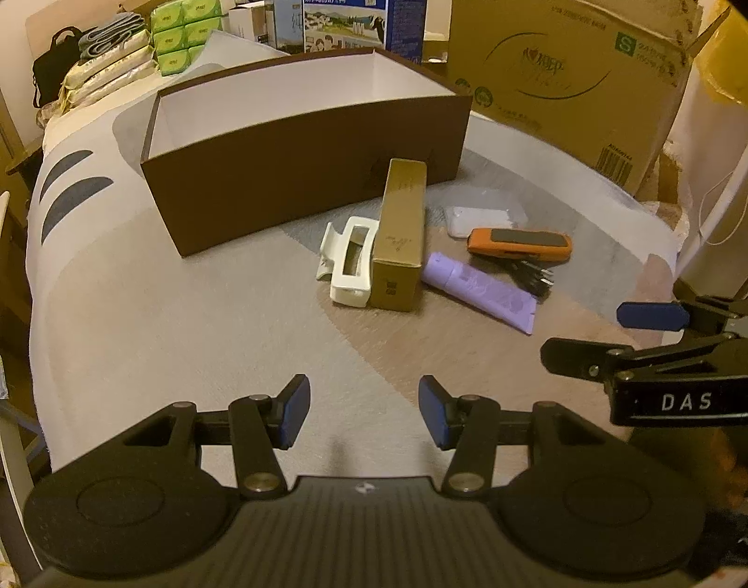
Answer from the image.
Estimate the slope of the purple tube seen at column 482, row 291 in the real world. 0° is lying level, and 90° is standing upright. 11 degrees
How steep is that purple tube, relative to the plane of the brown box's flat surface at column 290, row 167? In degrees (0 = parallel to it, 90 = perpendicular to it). 45 degrees
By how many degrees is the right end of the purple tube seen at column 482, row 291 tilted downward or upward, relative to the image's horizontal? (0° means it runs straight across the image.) down by 26 degrees
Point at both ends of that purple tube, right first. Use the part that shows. column 538, row 319 and column 425, row 263
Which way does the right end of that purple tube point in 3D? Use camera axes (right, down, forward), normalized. (0.91, 0.42, -0.02)
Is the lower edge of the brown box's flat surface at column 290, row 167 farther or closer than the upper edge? farther
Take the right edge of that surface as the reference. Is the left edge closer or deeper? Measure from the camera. closer
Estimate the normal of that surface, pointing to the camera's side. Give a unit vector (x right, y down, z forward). (0.43, 0.73, -0.53)
